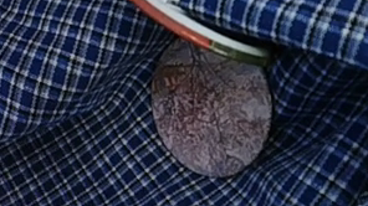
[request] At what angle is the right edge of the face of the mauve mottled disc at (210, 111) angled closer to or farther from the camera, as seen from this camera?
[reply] Closer by 37 degrees
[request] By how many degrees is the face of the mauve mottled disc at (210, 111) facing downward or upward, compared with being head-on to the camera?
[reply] Down by 6 degrees
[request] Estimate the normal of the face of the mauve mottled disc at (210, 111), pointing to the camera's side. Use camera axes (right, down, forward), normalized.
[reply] x=-0.65, y=0.06, z=-0.76
